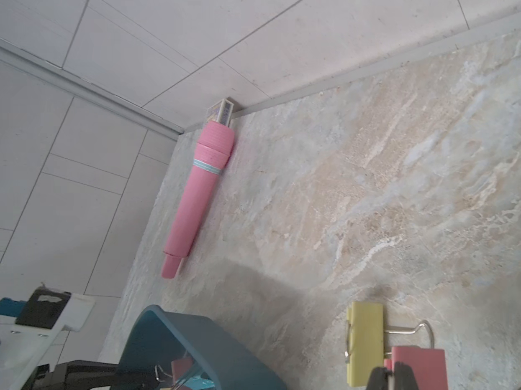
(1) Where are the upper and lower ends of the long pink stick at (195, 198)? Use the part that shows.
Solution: (222, 124) and (166, 278)
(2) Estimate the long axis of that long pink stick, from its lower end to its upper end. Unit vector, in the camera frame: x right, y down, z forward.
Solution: x=0.34, y=-0.94, z=-0.08
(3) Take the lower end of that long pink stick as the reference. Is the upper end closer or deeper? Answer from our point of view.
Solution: Closer
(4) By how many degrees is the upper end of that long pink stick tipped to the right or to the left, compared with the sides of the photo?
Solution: Right by 20°
